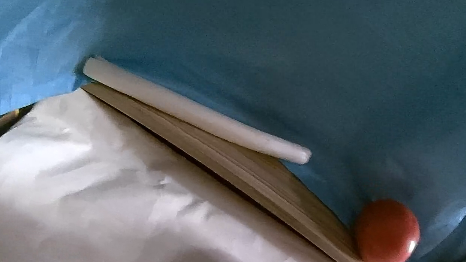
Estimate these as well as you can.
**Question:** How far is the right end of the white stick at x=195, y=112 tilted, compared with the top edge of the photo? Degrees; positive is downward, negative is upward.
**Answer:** 24

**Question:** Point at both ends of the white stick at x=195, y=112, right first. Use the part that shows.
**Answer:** x=303, y=168 and x=82, y=69

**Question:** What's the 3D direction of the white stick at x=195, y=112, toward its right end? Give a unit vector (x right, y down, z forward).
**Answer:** x=0.88, y=0.45, z=0.16

